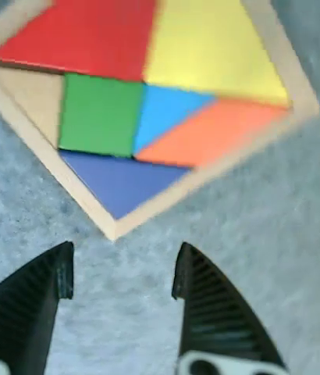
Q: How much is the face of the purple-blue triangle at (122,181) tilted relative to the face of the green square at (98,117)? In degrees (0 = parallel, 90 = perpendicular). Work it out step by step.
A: Normal (right, down, forward): [0.13, 0.47, -0.87]
Other normal: [0.15, 0.39, -0.91]
Result: 5 degrees
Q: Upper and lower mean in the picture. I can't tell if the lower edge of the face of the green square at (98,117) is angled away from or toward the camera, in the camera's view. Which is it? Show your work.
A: Normal (right, down, forward): [0.15, 0.39, -0.91]
Result: away from the camera
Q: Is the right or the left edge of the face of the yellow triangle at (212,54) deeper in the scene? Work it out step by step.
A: Normal (right, down, forward): [0.17, 0.36, -0.92]
Result: the right edge
